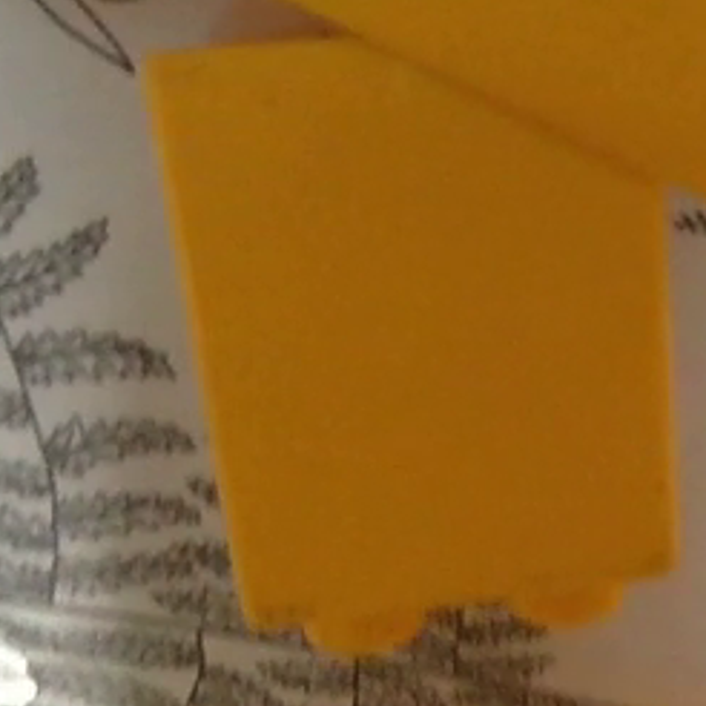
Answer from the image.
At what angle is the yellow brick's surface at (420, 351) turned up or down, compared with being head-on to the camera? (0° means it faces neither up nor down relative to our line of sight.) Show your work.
Normal (right, down, forward): (-0.06, 0.23, -0.97)
Result: 13 degrees down
